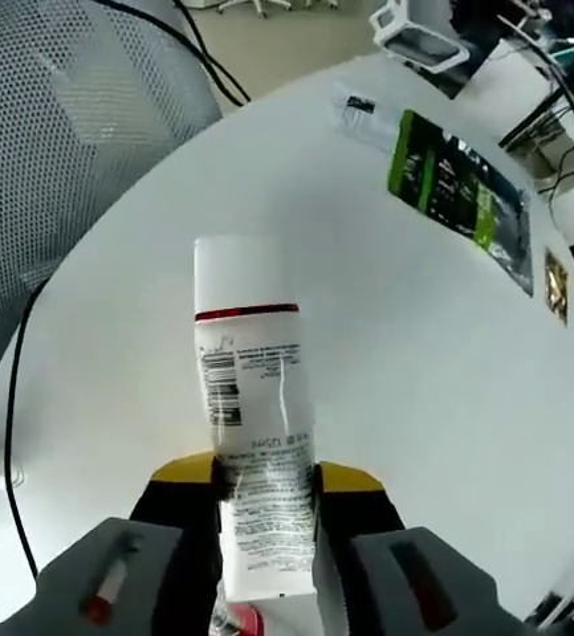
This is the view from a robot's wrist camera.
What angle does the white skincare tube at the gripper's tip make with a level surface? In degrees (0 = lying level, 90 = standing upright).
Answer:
9°
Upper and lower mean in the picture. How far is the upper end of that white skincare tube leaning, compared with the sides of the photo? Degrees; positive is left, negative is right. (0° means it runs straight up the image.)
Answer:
5
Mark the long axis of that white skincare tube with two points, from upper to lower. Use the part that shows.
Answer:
(243,234) and (277,598)
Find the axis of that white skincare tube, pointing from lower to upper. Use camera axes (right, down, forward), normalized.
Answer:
(-0.11, -0.96, 0.26)
